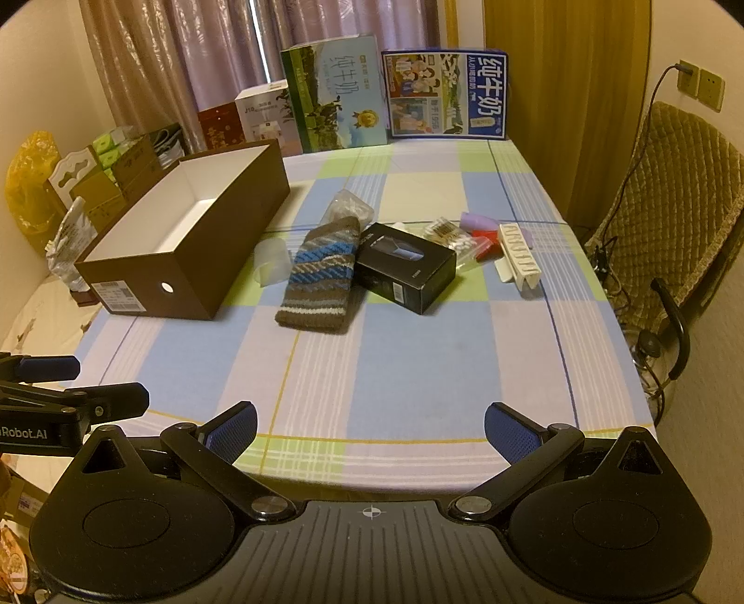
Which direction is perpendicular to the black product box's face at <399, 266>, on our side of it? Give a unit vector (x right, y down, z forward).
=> x=-0.11, y=-0.68, z=-0.73
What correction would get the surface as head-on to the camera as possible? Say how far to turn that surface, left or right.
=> turn it right by 5°
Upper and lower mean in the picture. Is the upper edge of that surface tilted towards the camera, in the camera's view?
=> nope
